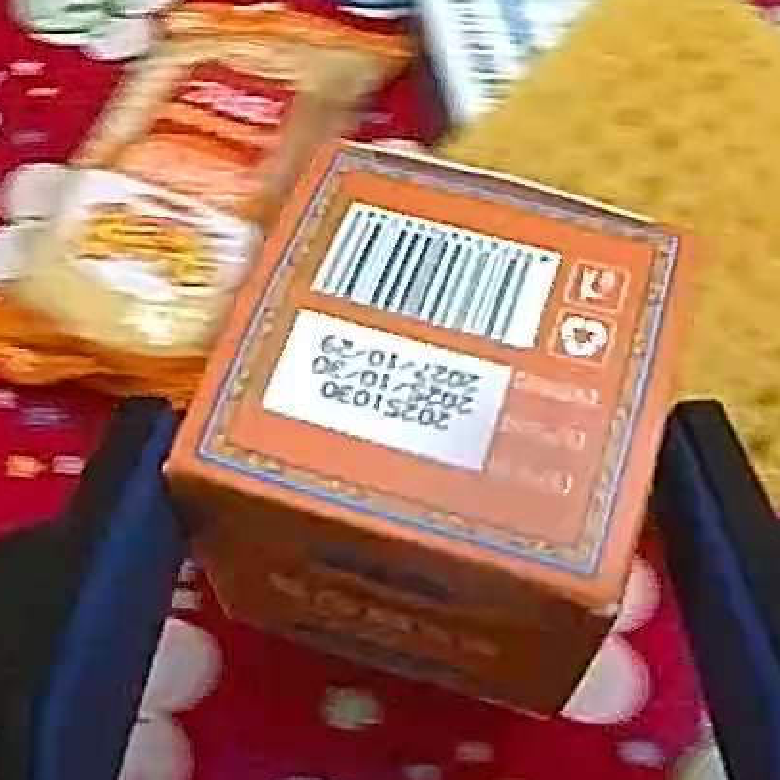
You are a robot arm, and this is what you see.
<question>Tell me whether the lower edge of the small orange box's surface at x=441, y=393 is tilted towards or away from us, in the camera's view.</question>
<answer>Towards.</answer>
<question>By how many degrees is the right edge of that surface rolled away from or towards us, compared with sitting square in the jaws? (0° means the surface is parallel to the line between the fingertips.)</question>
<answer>3° away.</answer>
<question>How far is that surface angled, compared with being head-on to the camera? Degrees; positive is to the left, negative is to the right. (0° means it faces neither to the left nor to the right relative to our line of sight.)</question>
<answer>-5</answer>
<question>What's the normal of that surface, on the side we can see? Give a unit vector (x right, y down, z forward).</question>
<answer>(0.04, -0.48, -0.88)</answer>
